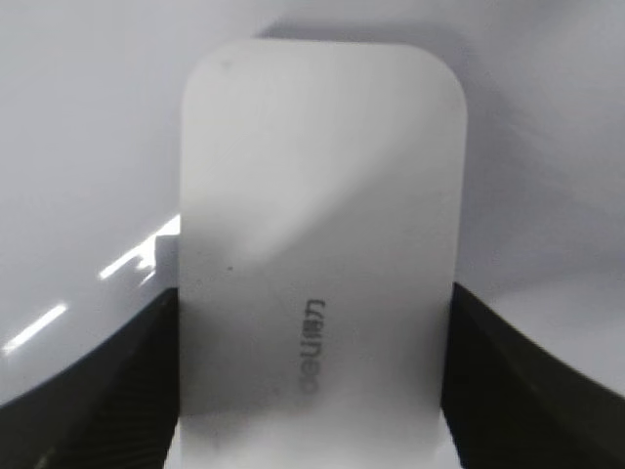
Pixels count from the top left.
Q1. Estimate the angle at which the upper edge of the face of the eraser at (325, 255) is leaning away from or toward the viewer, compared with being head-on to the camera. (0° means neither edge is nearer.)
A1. toward the viewer by 10°

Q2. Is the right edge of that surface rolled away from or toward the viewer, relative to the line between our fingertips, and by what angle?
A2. 0°

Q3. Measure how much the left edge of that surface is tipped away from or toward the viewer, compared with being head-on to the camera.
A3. toward the viewer by 3°

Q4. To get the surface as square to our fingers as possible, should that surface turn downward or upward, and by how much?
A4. turn it downward by 19°

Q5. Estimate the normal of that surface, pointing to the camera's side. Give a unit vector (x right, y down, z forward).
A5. (0.02, 0.13, -0.99)

